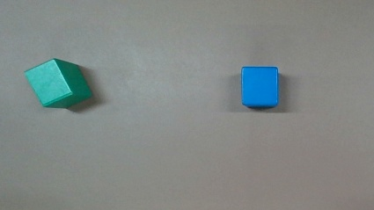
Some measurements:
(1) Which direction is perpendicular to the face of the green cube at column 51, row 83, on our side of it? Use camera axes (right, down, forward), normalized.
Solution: (-0.30, -0.06, -0.95)
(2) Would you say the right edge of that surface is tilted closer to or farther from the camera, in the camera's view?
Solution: closer
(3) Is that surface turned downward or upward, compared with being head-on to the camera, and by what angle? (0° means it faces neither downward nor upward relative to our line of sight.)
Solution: up by 4 deg
